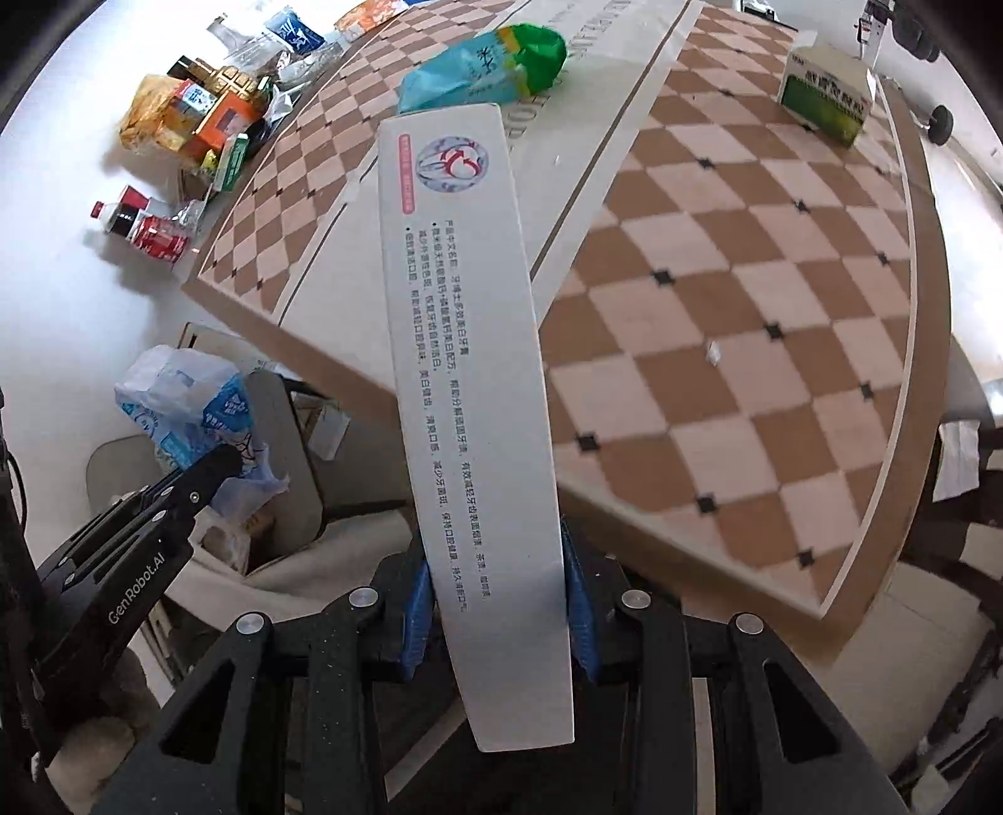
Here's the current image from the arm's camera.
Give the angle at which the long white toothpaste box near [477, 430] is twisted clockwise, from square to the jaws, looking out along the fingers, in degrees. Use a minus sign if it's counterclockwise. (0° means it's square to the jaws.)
-9
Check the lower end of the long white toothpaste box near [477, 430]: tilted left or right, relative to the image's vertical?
right
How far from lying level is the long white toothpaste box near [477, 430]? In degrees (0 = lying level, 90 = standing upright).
11 deg
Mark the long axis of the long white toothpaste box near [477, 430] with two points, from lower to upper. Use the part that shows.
[532, 749] and [433, 109]
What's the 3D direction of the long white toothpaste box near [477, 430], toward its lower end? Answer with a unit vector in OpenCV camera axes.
[0.15, 0.99, 0.00]
